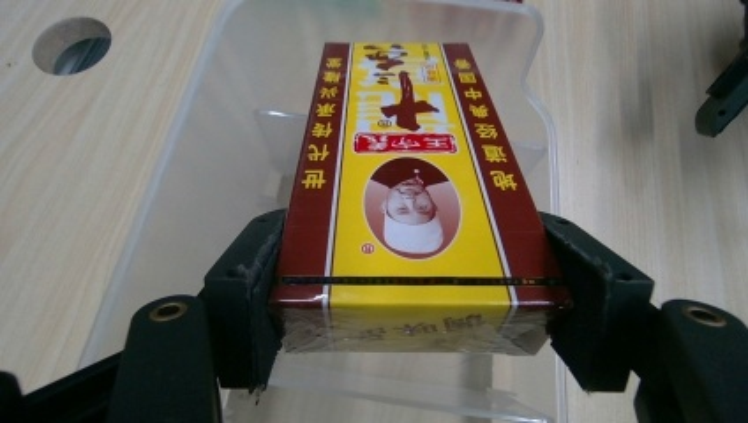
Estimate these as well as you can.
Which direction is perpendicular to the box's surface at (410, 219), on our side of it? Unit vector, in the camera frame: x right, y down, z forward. x=0.01, y=-0.63, z=-0.77
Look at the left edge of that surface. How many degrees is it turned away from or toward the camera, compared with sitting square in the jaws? toward by 1°
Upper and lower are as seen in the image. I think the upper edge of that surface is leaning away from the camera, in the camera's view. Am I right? yes
